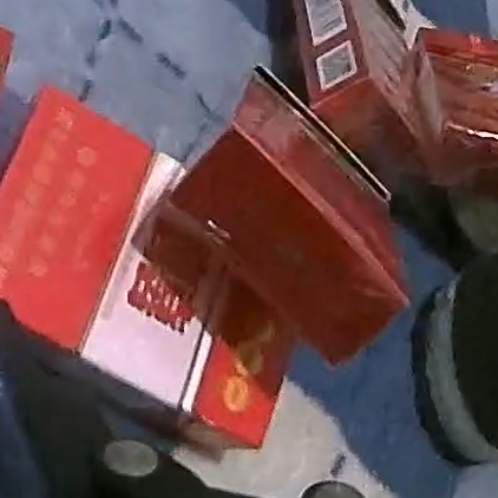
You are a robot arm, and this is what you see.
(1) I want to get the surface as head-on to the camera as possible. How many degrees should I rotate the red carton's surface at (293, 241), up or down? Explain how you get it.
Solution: Normal (right, down, forward): x=-0.20, y=0.46, z=-0.87
Result: turn it 27° up
